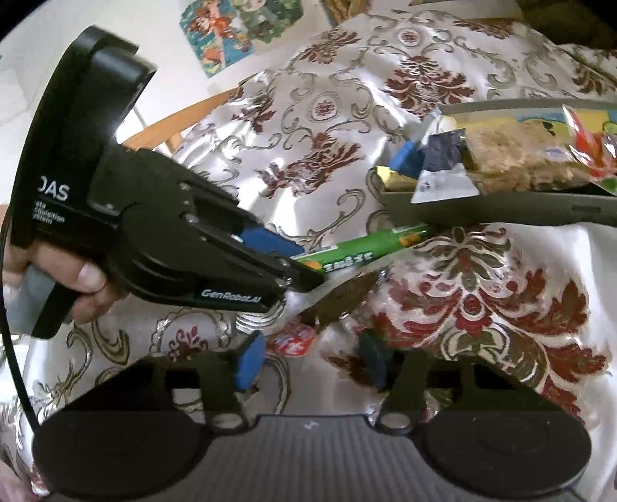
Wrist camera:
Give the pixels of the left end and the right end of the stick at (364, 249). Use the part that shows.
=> (298, 270) and (430, 228)
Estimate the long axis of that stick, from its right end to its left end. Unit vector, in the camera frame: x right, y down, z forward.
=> x=-0.95, y=0.29, z=-0.10
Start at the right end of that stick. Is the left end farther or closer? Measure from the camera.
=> Closer
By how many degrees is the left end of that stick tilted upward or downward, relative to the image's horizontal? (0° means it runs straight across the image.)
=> 17 degrees down
